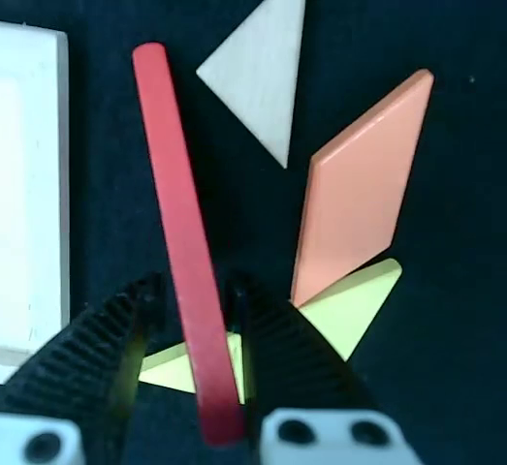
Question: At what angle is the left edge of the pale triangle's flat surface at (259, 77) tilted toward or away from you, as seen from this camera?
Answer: toward by 5 deg

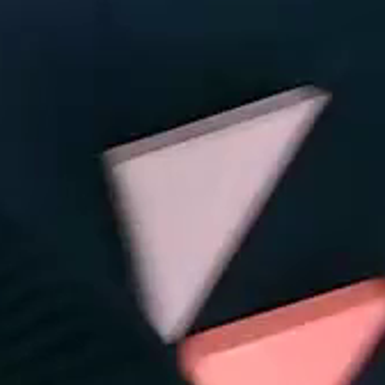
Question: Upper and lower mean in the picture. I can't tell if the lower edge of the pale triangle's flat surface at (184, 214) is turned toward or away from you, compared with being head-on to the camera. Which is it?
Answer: away

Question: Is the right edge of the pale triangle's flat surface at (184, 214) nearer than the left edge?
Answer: no

